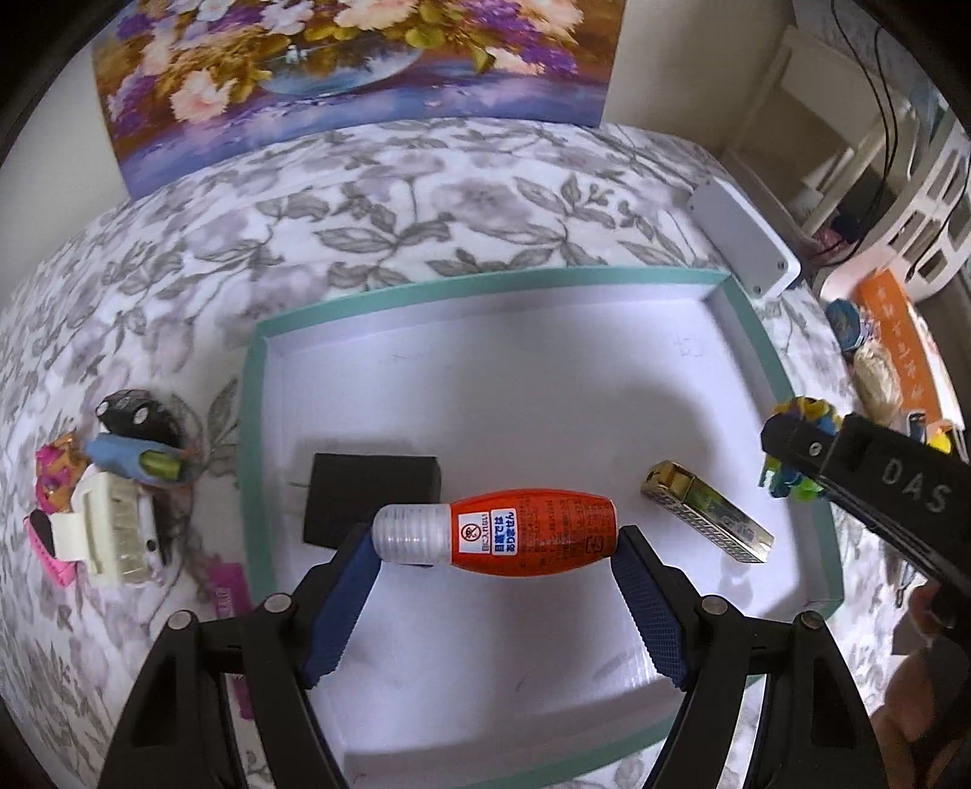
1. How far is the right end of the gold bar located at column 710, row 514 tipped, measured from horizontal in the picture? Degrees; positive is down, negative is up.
37
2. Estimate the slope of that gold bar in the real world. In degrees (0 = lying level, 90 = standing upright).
2°
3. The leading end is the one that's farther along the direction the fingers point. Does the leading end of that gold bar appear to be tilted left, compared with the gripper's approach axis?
yes
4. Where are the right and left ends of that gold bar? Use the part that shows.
column 768, row 558 and column 649, row 470
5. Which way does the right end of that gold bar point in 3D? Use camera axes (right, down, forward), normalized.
[0.82, 0.54, -0.20]
